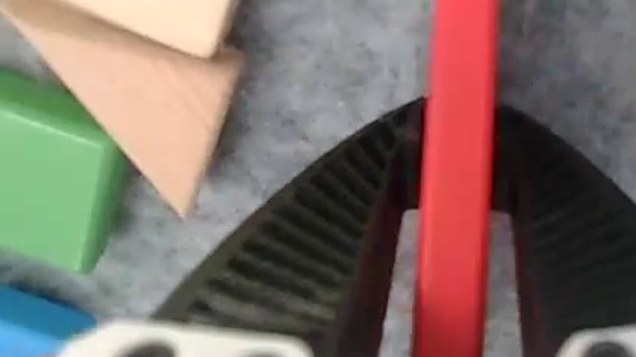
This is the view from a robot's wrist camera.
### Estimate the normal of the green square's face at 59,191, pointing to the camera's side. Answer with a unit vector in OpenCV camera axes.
[-0.21, 0.64, -0.74]

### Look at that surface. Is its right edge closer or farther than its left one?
Closer

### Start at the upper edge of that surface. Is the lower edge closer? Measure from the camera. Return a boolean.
False

